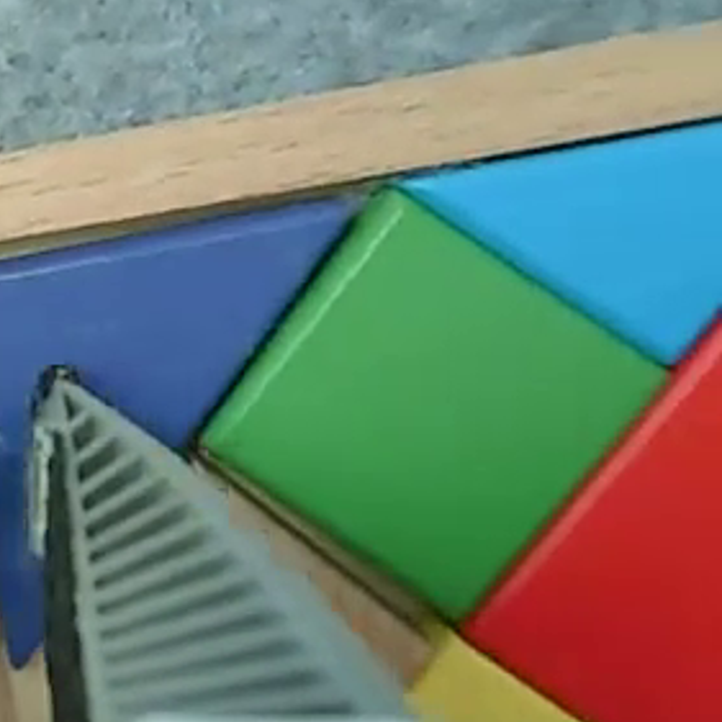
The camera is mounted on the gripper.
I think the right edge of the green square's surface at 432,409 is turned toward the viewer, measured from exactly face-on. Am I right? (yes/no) no
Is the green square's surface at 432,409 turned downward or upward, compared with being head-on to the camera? down
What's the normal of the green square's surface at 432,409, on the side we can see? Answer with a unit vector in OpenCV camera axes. x=0.21, y=0.22, z=-0.95
